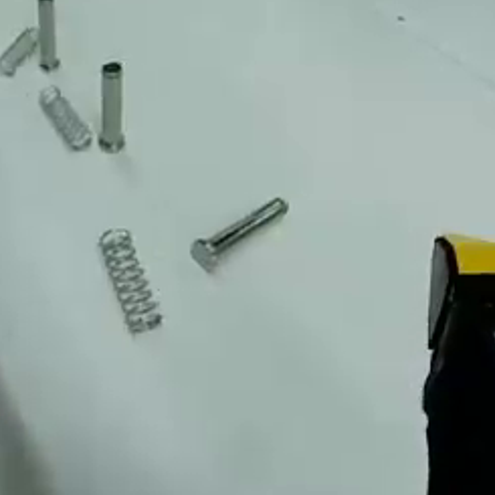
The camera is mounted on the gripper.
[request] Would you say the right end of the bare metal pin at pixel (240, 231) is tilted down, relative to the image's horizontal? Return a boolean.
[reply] false
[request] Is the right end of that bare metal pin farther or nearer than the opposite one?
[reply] farther
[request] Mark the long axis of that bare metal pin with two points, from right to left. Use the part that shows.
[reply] (285, 201) and (193, 258)
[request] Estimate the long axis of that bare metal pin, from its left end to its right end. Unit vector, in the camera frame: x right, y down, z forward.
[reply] x=0.70, y=-0.47, z=0.53
